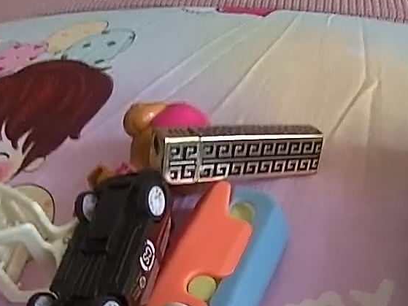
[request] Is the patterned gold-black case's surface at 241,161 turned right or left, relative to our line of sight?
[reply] right
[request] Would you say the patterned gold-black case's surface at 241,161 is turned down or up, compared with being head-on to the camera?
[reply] down
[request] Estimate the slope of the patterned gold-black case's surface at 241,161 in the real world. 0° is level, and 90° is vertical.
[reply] 77 degrees
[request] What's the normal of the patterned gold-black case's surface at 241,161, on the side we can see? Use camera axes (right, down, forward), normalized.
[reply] [0.42, 0.35, -0.84]
